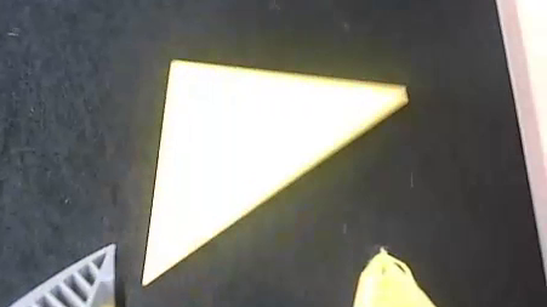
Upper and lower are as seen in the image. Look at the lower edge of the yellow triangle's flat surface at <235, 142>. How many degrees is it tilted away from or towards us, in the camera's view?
away by 7 deg
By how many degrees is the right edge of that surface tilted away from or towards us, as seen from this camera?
away by 6 deg
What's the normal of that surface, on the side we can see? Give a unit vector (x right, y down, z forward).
x=0.17, y=0.15, z=-0.98
